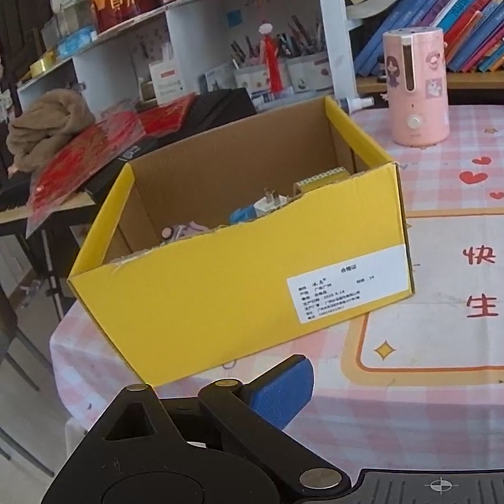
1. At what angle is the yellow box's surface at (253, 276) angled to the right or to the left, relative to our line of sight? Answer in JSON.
{"direction": "right", "degrees": 7}
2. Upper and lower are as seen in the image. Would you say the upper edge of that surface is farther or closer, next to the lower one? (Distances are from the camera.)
closer
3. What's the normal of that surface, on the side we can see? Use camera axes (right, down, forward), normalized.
x=0.09, y=0.54, z=-0.83
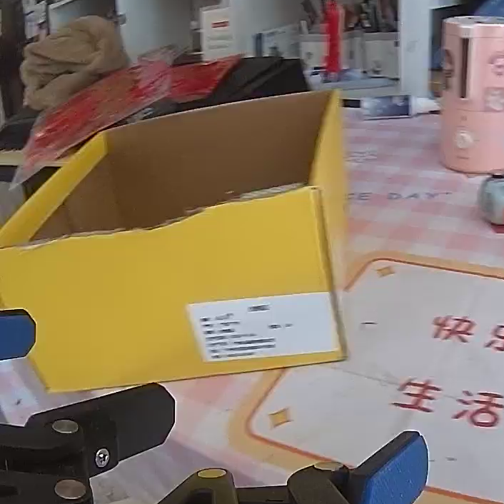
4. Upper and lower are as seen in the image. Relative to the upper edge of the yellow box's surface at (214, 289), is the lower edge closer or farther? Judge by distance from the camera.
farther
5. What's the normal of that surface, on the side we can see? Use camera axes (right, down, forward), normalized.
x=-0.15, y=0.52, z=-0.84
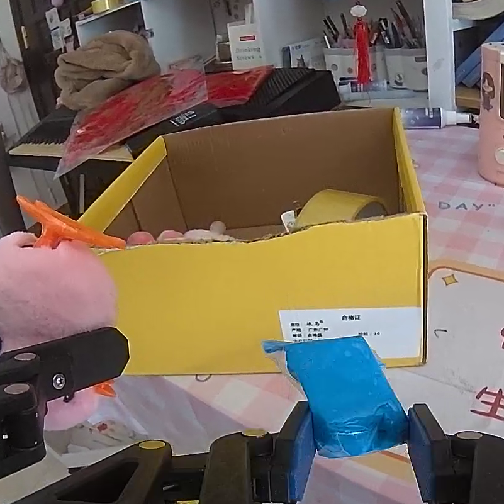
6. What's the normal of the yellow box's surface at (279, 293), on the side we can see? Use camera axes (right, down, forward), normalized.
x=-0.18, y=0.56, z=-0.81
